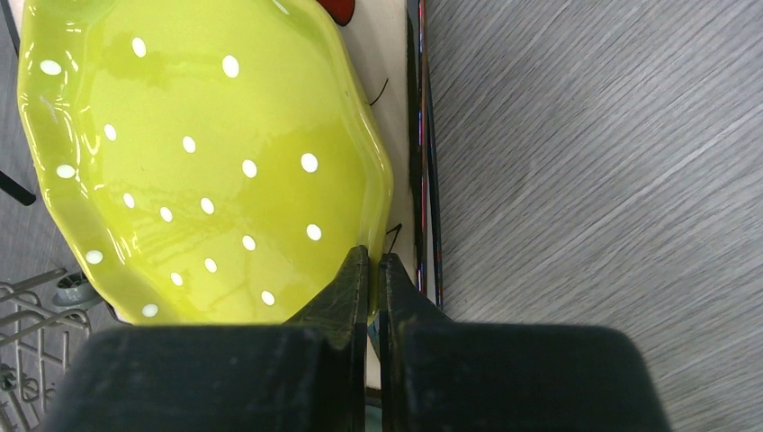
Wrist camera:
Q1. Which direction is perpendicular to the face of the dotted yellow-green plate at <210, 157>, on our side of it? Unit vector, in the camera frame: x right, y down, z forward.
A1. (-0.39, 0.32, -0.87)

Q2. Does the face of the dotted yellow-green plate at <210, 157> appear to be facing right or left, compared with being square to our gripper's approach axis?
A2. left

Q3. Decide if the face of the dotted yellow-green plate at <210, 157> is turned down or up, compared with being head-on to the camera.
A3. down

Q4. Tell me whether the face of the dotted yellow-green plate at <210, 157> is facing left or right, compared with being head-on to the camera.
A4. left

